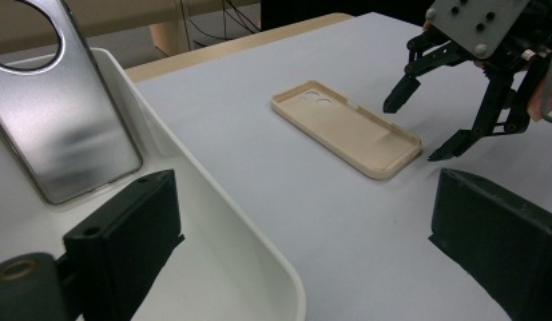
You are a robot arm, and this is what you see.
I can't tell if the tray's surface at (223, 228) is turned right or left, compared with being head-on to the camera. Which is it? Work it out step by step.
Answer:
Normal (right, down, forward): (-0.78, 0.40, -0.48)
Result: left
